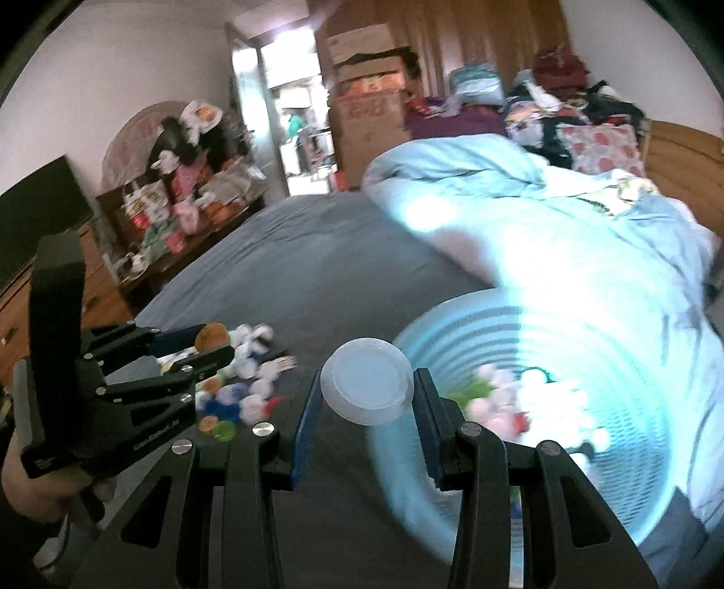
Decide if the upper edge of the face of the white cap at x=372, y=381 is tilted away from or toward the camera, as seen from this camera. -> Away from the camera.
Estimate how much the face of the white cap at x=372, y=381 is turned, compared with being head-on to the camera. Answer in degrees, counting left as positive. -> -2
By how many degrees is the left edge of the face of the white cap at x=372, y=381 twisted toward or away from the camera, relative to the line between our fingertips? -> 0°.
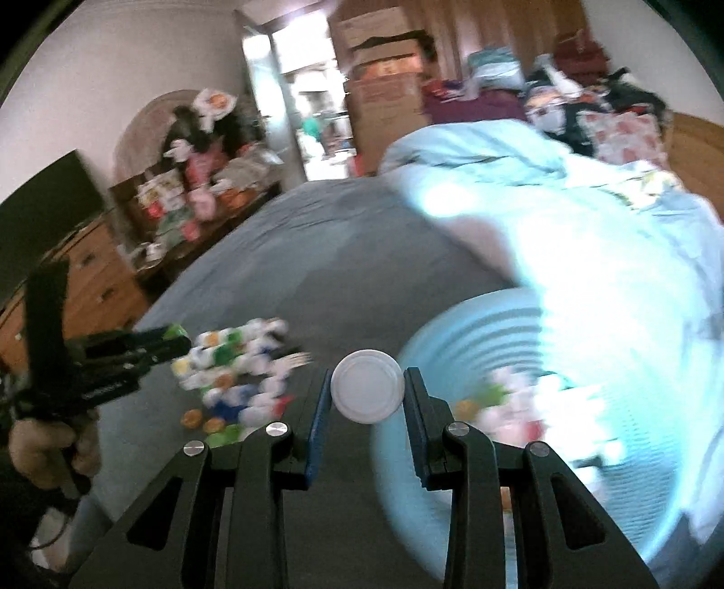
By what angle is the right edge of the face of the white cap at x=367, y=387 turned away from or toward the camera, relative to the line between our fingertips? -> Toward the camera by 3°.
